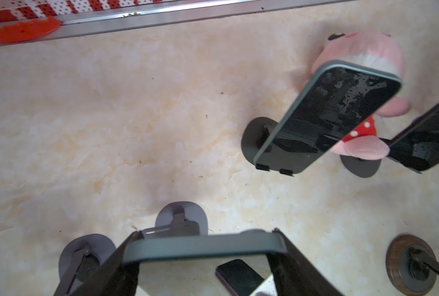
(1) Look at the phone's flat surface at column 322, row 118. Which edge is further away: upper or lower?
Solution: The lower edge
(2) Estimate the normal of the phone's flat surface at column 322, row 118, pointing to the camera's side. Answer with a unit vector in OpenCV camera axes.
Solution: [-0.06, 0.80, -0.60]
